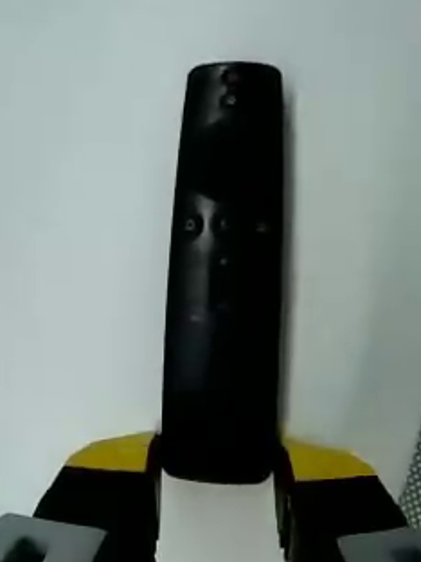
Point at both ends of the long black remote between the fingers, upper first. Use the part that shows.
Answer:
column 234, row 62 and column 218, row 483
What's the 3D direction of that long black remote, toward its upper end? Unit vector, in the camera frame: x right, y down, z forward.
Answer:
(0.04, -1.00, 0.04)
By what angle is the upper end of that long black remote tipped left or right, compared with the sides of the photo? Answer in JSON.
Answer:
{"direction": "right", "degrees": 2}
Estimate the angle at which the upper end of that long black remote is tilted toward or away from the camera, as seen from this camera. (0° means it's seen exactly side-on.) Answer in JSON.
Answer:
{"direction": "away", "degrees": 5}
